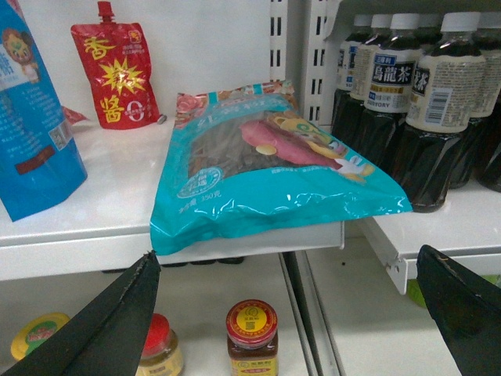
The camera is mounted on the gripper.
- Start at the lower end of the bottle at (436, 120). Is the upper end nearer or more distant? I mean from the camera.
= nearer
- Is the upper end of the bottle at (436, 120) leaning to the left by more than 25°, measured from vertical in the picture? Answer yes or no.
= no
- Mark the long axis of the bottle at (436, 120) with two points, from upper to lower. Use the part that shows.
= (464, 12) and (414, 210)
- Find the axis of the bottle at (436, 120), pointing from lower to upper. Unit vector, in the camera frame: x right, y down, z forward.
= (-0.02, -0.90, -0.43)
